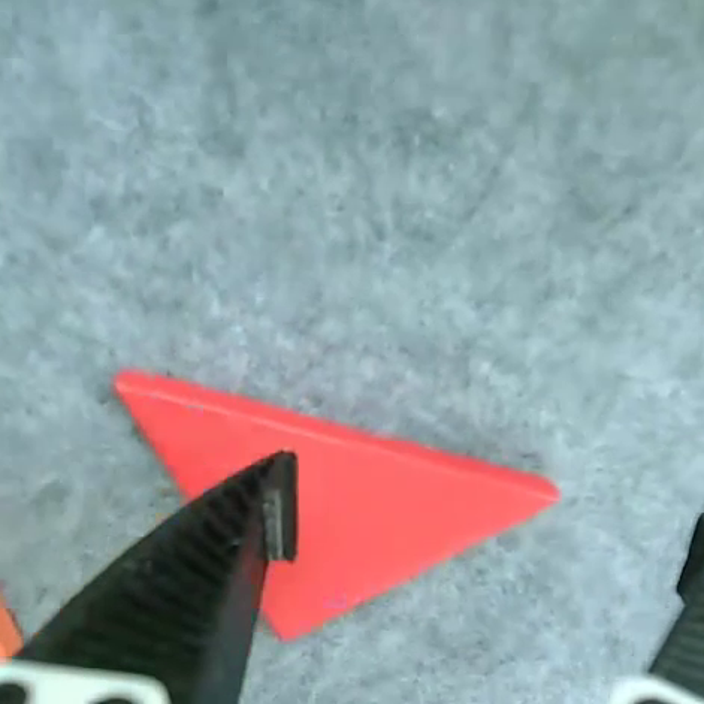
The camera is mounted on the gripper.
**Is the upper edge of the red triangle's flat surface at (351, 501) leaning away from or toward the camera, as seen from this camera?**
toward the camera

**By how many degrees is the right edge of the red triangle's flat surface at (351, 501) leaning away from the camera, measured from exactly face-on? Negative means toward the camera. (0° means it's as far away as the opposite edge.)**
3

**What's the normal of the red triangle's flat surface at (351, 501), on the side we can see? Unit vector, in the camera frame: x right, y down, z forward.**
x=0.04, y=0.32, z=-0.95

